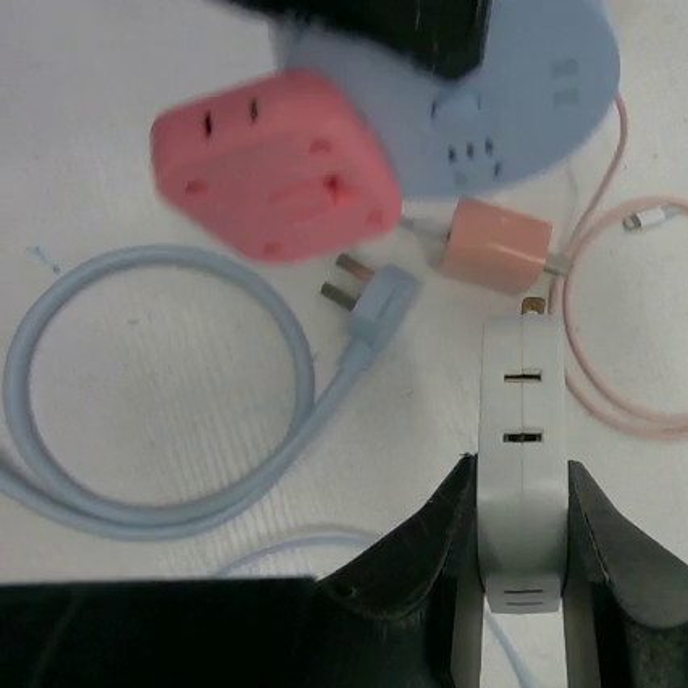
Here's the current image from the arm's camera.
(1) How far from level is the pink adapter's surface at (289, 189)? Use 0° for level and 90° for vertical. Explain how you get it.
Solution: Normal (right, down, forward): x=0.16, y=0.89, z=-0.42
Up: x=-0.06, y=-0.11, z=-0.99
Result: 72°
